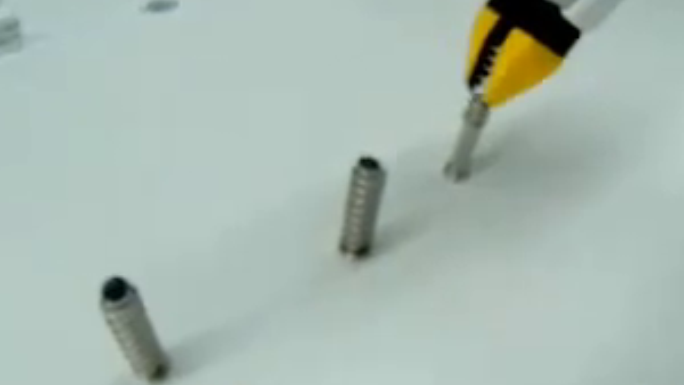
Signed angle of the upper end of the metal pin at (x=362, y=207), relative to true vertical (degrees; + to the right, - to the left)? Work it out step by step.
Ends: upper (x=371, y=158); lower (x=354, y=257)
Axis, lower to upper (right, down, forward): (0.10, -0.74, -0.67)
Up: (0.11, -0.73, -0.67)
Result: -1

